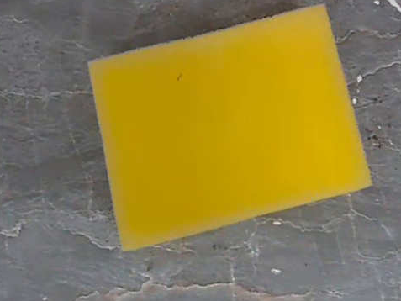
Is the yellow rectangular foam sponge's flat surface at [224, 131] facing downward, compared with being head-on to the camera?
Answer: no
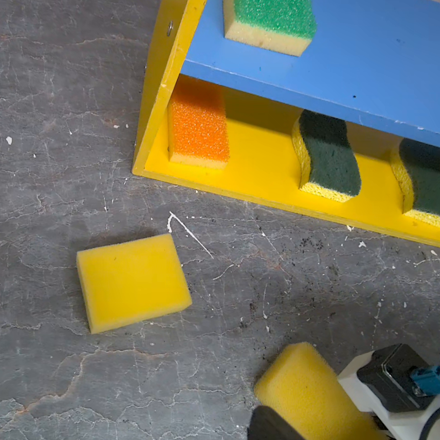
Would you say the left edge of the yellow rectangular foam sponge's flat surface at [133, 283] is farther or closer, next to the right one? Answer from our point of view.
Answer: closer
